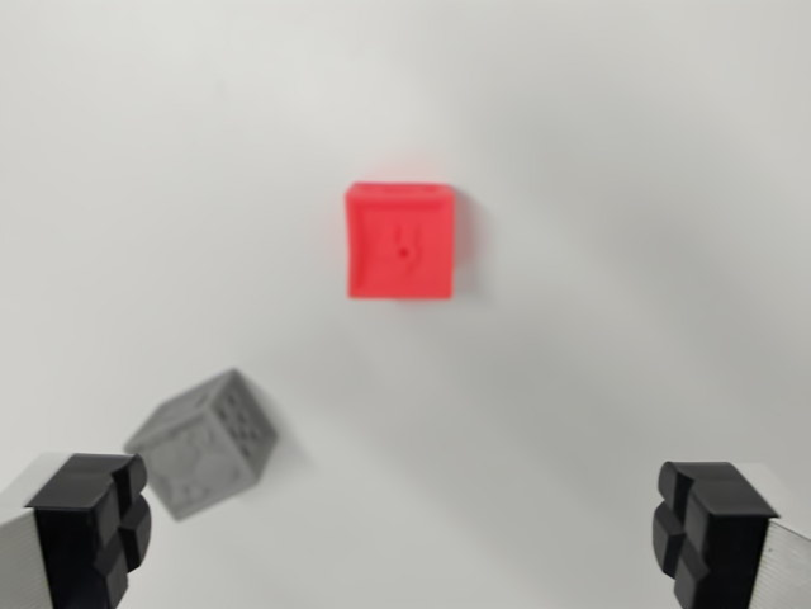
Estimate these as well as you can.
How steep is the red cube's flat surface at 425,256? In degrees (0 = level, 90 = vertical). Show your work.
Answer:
Normal (right, down, forward): (0.01, 0.17, -0.98)
Up: (-0.01, 0.28, -0.96)
Result: 6°
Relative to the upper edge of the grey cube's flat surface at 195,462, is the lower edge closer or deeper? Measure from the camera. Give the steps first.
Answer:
Normal (right, down, forward): (0.00, 0.21, -0.98)
Result: Deeper
